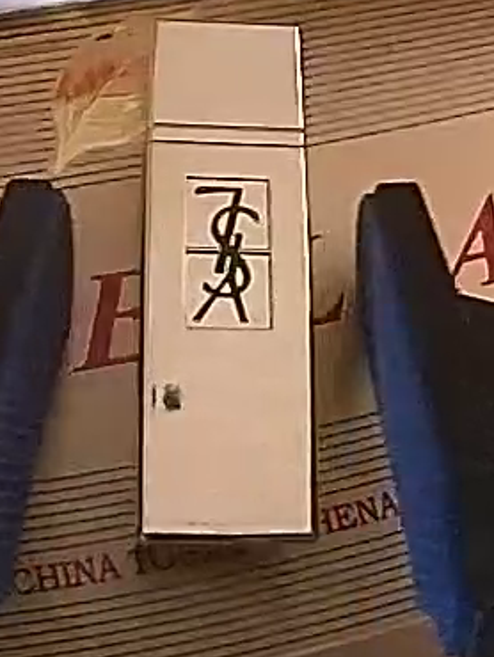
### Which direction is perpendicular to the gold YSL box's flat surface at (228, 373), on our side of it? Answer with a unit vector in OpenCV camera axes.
[0.07, -0.16, -0.98]

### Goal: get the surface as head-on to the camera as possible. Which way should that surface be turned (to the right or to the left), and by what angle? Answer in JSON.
{"turn": "left", "degrees": 3}

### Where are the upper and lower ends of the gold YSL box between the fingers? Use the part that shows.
(221, 21) and (233, 539)

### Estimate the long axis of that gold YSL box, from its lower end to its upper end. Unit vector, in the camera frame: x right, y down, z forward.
[-0.03, -0.98, 0.18]

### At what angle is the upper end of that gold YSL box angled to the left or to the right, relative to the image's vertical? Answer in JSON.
{"direction": "left", "degrees": 1}

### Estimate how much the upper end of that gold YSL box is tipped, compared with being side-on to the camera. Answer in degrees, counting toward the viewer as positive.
-14

